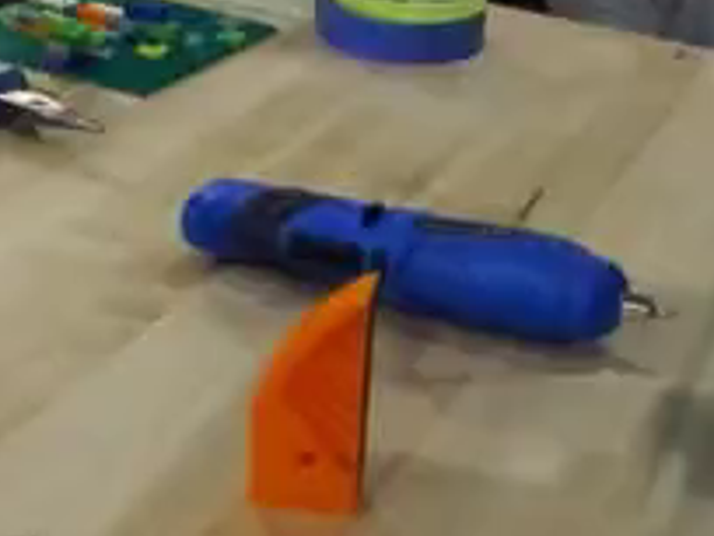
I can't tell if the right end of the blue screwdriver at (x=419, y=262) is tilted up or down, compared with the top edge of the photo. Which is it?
down

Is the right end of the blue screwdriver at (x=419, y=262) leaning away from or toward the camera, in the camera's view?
toward the camera

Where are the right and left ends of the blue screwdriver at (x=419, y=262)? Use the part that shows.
(x=651, y=319) and (x=185, y=204)

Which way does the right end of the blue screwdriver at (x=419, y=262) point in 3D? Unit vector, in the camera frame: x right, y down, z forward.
x=0.91, y=0.22, z=-0.34

